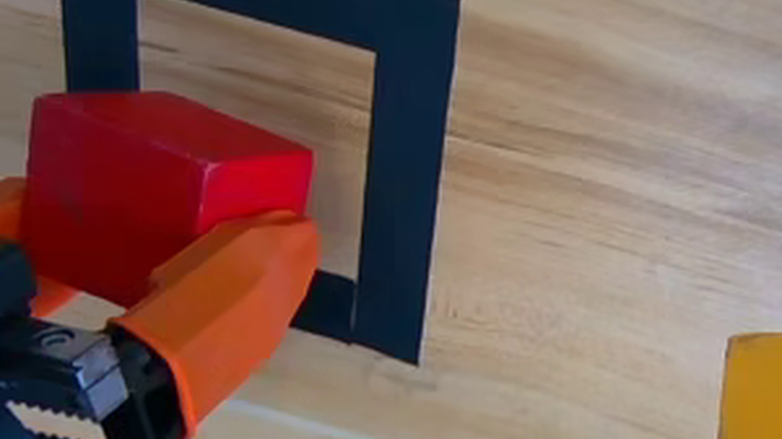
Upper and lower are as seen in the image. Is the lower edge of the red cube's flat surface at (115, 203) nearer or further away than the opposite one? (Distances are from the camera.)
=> Further away
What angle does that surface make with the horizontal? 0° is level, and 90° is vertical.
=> 3 degrees
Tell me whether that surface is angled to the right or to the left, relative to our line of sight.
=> Left
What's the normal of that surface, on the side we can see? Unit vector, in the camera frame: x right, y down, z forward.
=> x=-0.47, y=0.21, z=-0.86
